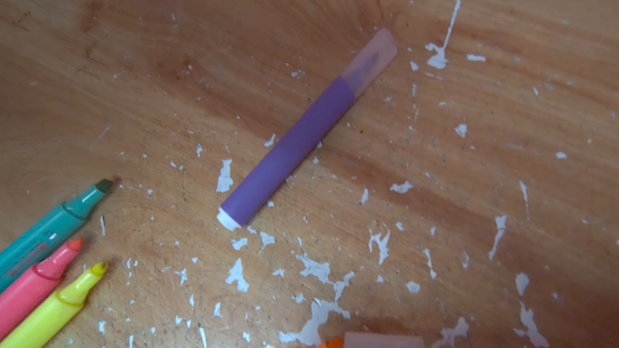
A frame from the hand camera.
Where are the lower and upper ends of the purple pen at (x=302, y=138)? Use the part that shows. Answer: (x=223, y=225) and (x=392, y=36)
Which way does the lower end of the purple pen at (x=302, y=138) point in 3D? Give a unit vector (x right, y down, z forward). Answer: (-0.67, 0.71, -0.21)
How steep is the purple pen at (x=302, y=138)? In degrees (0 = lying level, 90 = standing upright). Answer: 1 degree
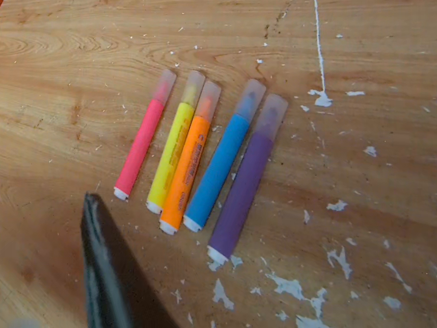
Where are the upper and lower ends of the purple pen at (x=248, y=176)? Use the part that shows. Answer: (x=279, y=95) and (x=216, y=262)
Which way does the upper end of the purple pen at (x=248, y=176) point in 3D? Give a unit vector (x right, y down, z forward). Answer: (0.42, -0.88, 0.23)
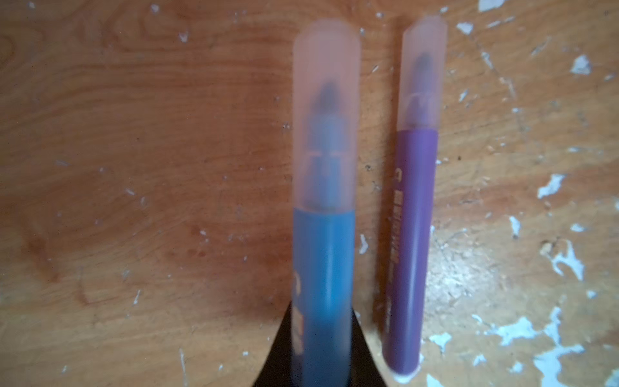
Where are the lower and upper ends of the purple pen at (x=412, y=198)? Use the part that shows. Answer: (x=400, y=382) and (x=425, y=17)
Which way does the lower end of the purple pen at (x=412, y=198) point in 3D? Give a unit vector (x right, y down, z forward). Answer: (-0.03, 0.99, 0.11)
